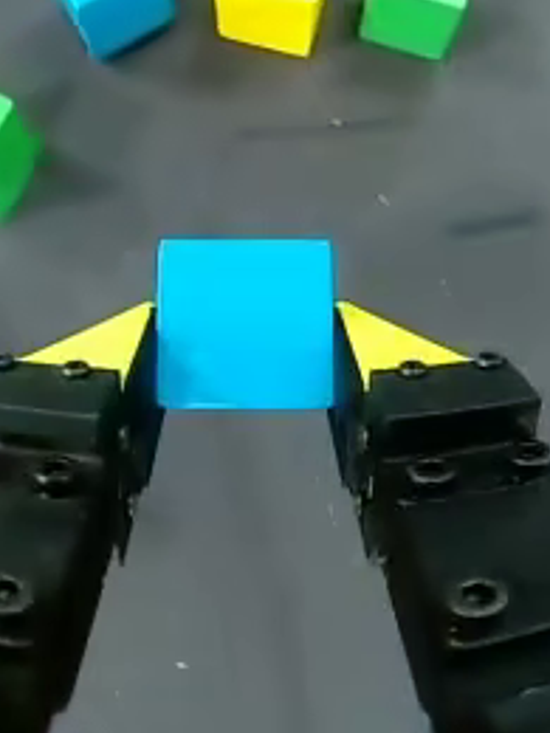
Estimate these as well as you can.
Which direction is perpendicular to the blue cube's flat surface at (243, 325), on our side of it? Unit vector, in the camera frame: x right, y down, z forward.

[0.02, -0.08, -1.00]

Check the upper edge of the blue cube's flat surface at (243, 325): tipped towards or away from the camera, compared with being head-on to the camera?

Away

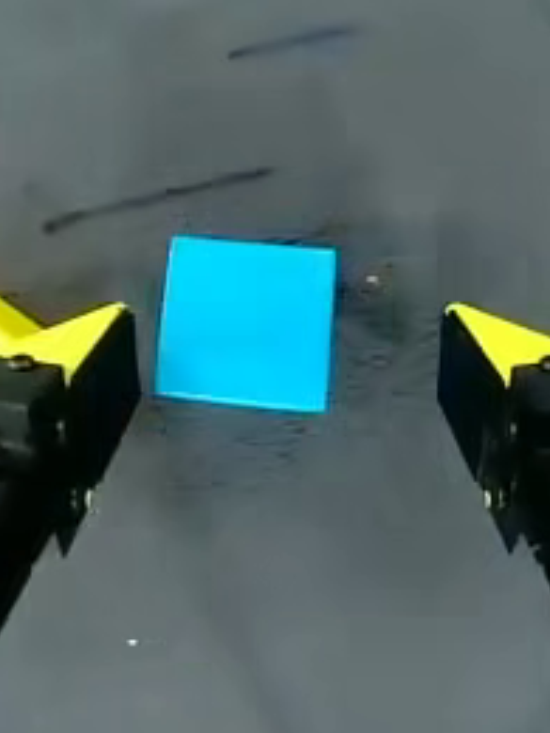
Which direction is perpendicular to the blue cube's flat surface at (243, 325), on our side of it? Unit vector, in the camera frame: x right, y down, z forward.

[-0.06, 0.03, -1.00]

